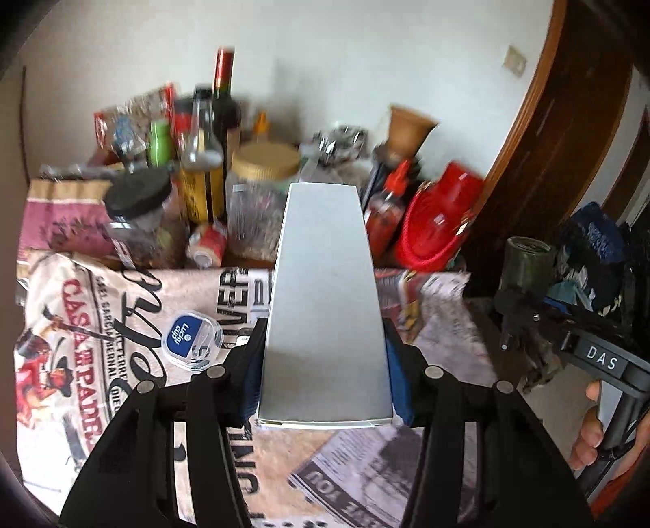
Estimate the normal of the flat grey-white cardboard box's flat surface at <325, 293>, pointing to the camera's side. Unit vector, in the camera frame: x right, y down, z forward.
x=0.07, y=-0.65, z=-0.76
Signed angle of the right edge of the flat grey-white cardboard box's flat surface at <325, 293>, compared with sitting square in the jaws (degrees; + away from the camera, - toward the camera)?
3
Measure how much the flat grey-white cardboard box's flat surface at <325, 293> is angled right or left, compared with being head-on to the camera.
5 deg right
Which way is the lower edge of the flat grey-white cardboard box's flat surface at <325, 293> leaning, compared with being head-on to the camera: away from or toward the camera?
toward
